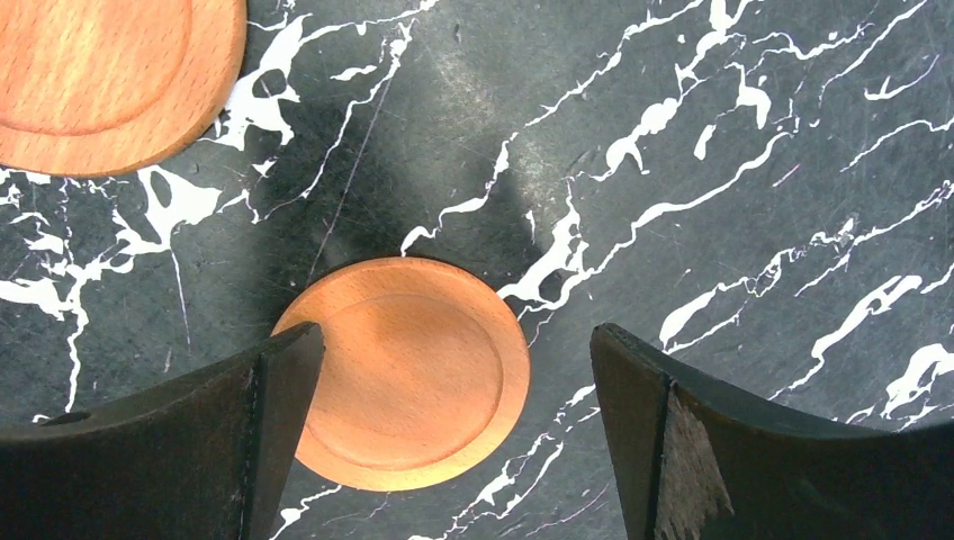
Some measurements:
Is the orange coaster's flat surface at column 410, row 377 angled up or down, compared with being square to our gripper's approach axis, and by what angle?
30 degrees up
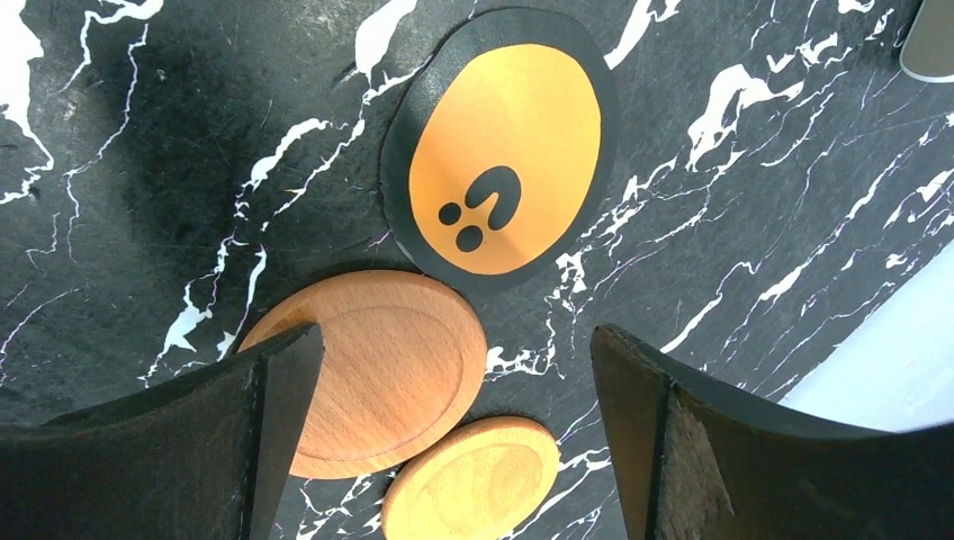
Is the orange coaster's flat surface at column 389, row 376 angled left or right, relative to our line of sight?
Right
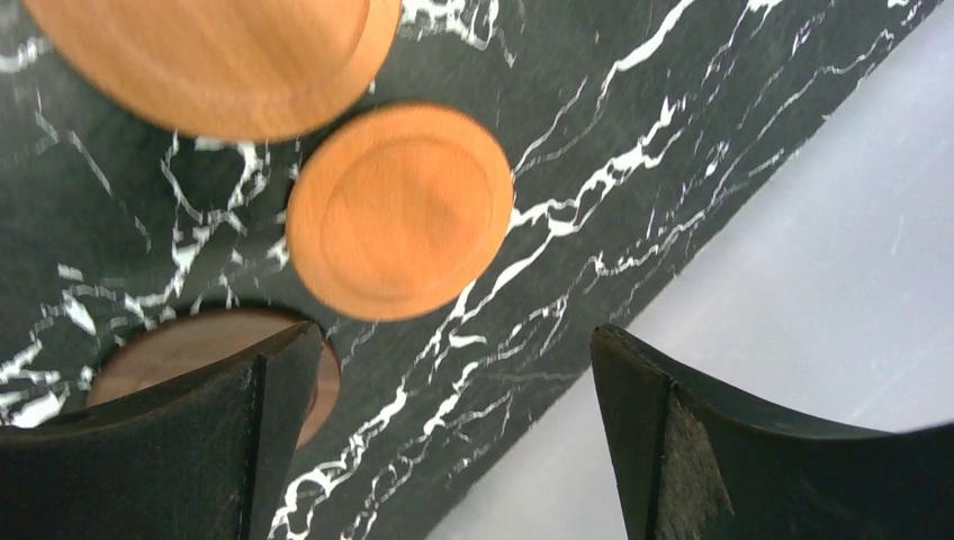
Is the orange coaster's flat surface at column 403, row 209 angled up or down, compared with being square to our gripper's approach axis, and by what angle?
13 degrees up
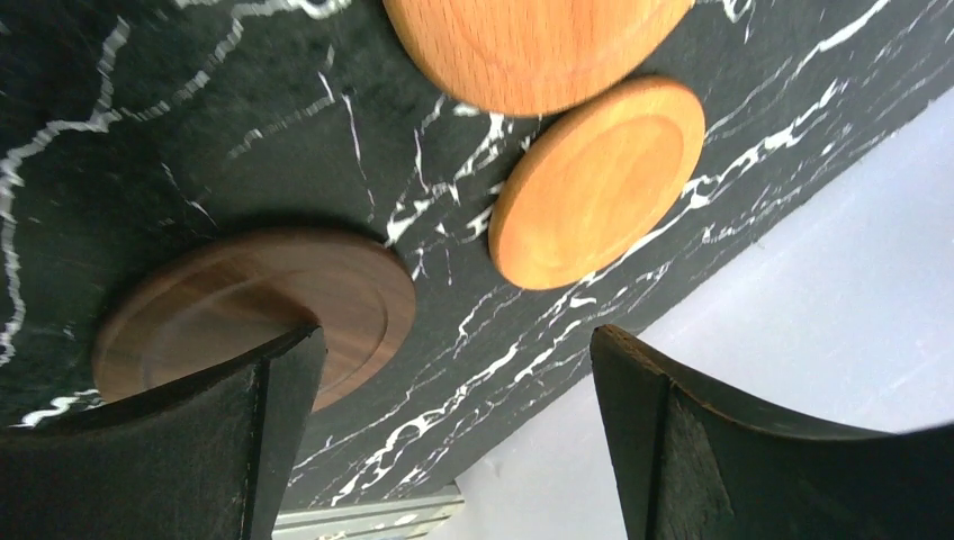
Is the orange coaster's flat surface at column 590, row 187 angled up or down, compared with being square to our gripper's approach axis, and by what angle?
3 degrees down
